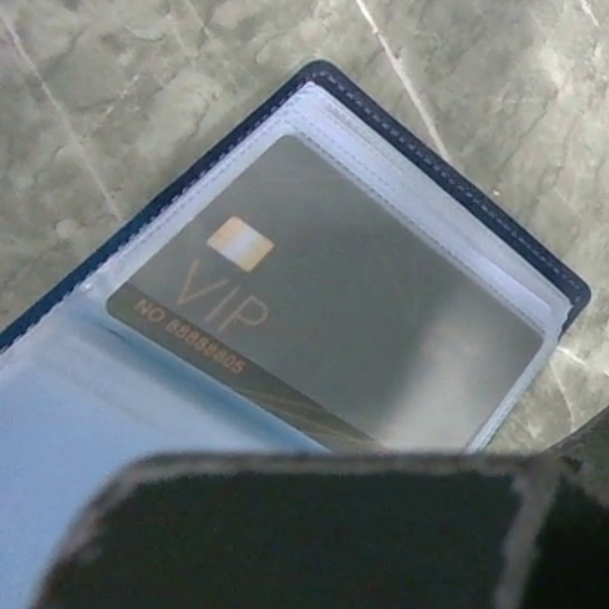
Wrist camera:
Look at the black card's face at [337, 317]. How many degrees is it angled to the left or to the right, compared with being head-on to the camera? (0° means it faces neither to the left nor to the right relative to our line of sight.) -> Right by 13°.
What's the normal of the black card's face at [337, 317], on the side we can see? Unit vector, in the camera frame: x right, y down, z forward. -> [0.19, -0.04, -0.98]
